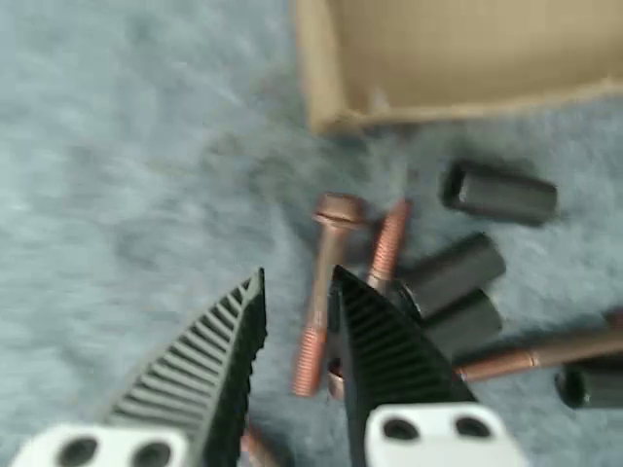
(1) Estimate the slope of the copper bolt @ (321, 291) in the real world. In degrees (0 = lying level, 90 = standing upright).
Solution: 3°
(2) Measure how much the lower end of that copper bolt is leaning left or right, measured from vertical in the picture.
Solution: left by 12°
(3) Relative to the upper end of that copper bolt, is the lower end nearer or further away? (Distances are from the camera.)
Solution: further away
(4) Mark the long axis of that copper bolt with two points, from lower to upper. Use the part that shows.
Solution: (300, 395) and (342, 194)
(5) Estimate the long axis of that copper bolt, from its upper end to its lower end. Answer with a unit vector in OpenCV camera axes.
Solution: (-0.19, 0.97, 0.16)
